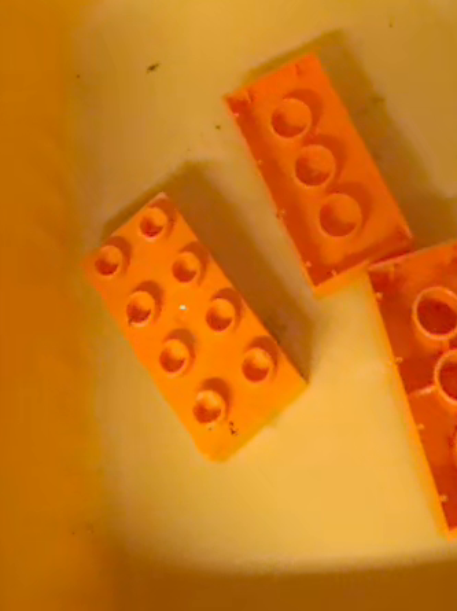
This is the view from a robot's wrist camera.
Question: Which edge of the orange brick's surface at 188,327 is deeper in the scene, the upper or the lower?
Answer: the upper edge

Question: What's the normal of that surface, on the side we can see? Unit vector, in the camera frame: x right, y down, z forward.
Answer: (-0.19, -0.20, -0.96)

